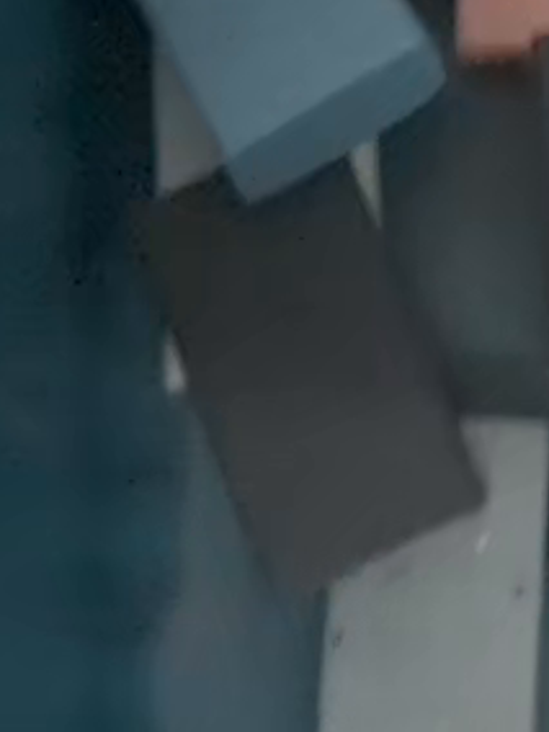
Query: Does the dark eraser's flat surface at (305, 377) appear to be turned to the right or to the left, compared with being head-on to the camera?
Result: Left
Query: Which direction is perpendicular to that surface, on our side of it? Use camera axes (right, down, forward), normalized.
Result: x=-0.24, y=0.03, z=-0.97
